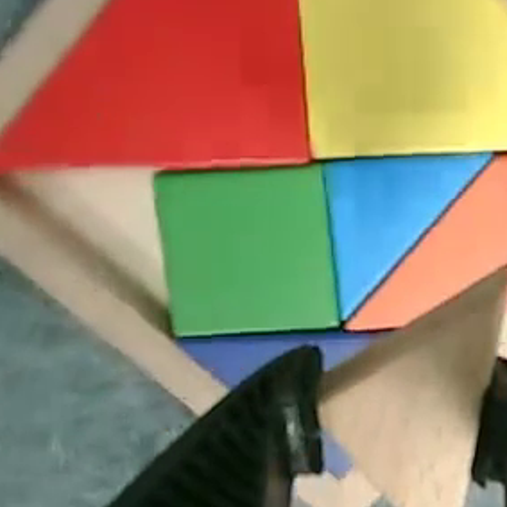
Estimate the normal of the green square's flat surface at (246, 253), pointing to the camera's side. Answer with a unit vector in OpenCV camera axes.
[-0.21, 0.24, -0.95]
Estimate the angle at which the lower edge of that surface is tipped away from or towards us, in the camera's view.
away by 14 degrees
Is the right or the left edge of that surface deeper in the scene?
left
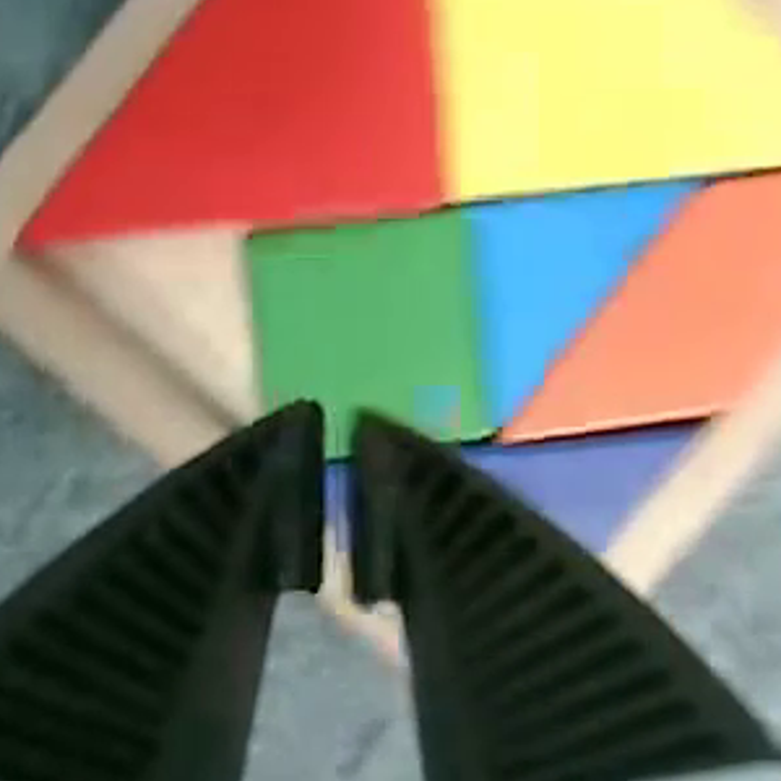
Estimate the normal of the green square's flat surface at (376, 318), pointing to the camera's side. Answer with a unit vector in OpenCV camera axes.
[-0.11, 0.22, -0.97]
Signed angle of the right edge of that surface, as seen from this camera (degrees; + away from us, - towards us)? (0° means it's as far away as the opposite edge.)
-7
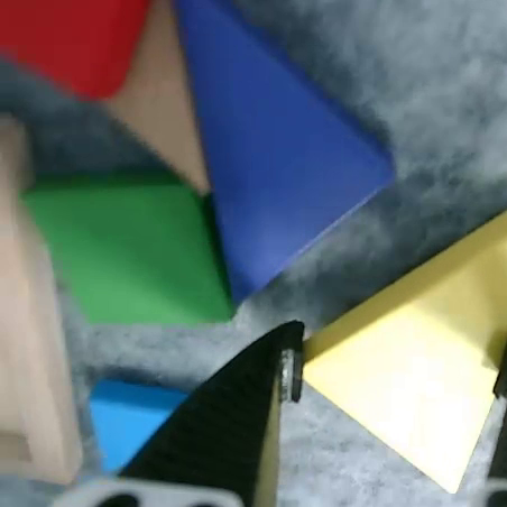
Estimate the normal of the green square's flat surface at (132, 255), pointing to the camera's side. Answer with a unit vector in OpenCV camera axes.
[-0.25, 0.56, -0.79]
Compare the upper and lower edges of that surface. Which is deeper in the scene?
lower
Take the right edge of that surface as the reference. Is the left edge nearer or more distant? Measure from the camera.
more distant
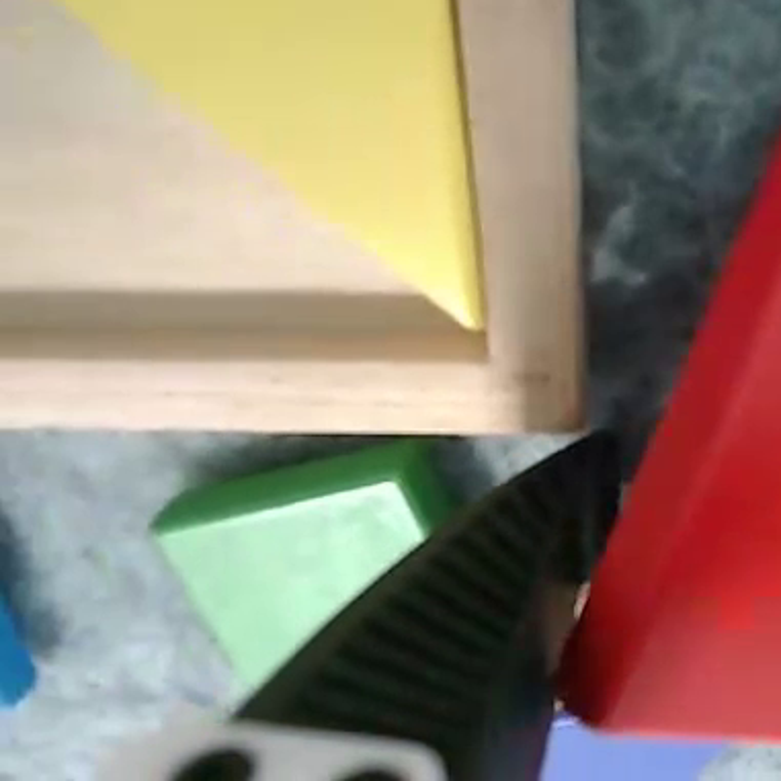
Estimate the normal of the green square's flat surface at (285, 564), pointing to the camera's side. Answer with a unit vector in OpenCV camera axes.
[-0.28, 0.50, -0.82]
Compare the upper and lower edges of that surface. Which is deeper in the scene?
lower
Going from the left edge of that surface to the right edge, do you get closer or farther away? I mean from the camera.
closer
